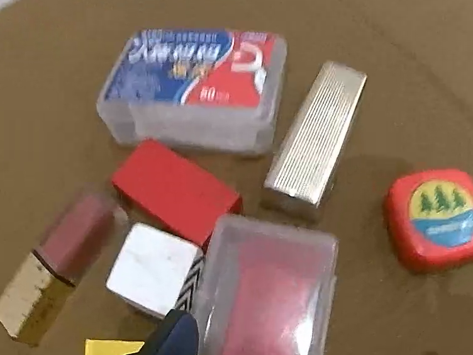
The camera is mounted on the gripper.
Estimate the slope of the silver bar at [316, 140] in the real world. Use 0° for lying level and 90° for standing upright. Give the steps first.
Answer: Ends: upper [349, 66]; lower [284, 214]
Axis, lower to upper (right, down, forward): (0.41, -0.81, 0.41)
Up: (-0.11, -0.50, -0.86)
Result: 0 degrees
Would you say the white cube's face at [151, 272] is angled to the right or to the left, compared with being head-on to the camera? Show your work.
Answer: Normal (right, down, forward): (-0.12, -0.46, -0.88)
Result: Left
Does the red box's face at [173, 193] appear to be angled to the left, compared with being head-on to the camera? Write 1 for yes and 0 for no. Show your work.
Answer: Normal (right, down, forward): (-0.13, -0.52, -0.85)
Result: 1
